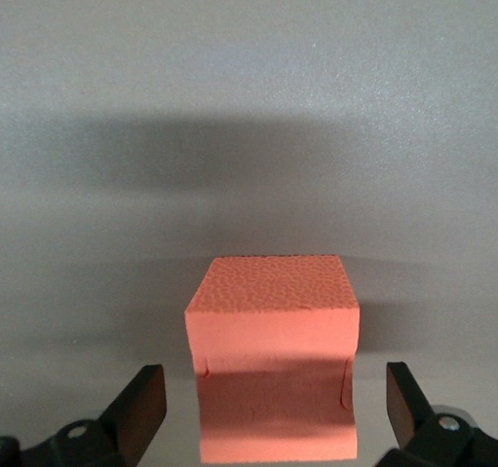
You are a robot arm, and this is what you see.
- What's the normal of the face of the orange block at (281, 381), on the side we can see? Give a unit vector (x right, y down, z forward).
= (-0.13, 0.24, -0.96)
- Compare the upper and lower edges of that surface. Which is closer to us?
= Upper
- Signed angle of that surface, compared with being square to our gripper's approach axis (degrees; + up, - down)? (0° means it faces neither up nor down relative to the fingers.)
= -7
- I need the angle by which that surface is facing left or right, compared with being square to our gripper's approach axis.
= 1 degree left
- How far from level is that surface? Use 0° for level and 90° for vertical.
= 1 degree
